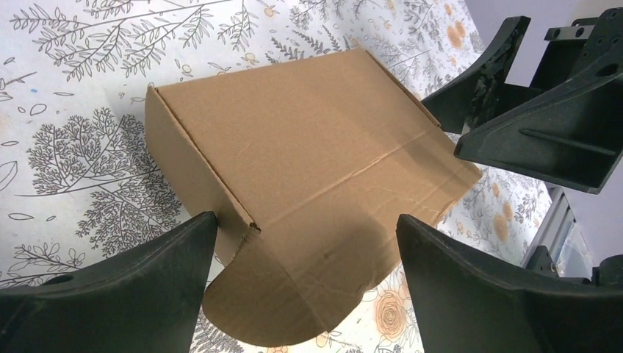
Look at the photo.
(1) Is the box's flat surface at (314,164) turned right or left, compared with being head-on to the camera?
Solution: right
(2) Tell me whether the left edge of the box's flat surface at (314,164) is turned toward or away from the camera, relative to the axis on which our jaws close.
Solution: toward the camera
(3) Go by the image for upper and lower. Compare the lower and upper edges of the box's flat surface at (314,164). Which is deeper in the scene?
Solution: the upper edge
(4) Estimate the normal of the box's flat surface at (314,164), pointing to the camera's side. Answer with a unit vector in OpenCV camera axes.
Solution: x=0.39, y=-0.53, z=-0.75
